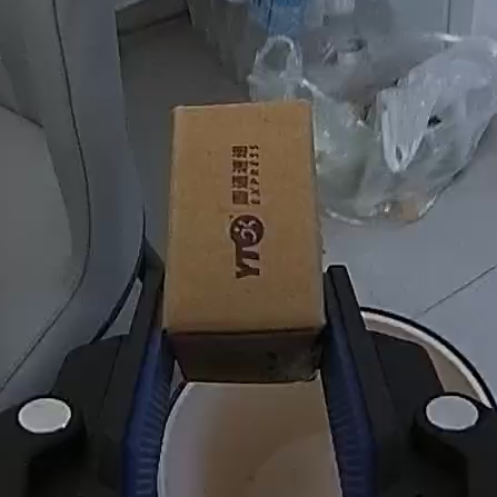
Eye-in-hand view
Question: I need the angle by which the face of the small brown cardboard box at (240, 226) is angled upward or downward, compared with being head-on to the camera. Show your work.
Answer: Normal (right, down, forward): [-0.03, -0.42, -0.91]
Result: upward by 27 degrees

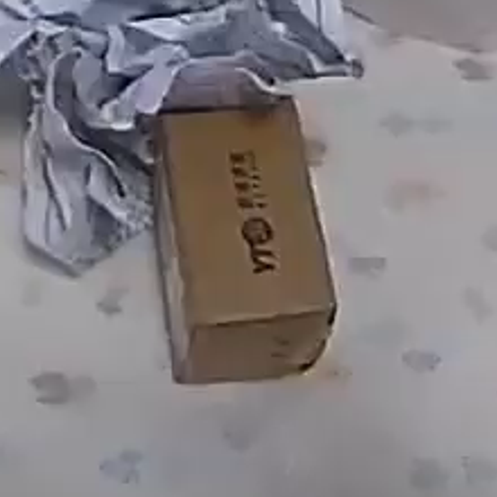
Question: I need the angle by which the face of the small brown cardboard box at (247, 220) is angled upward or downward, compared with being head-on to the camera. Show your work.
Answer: Normal (right, down, forward): [0.09, -0.43, -0.90]
Result: upward by 26 degrees

